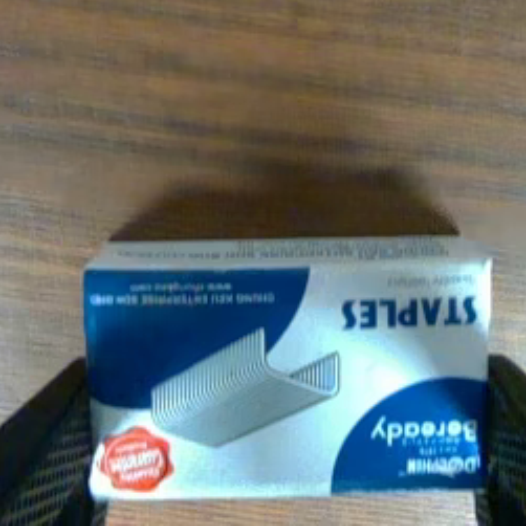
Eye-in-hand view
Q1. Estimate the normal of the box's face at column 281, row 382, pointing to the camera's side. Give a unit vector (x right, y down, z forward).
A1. [-0.01, 0.22, -0.98]

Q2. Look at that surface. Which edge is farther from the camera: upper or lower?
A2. lower

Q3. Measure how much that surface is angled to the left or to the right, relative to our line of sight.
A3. right by 1°

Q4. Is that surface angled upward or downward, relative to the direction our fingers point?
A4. up

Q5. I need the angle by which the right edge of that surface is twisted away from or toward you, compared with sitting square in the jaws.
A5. away by 3°

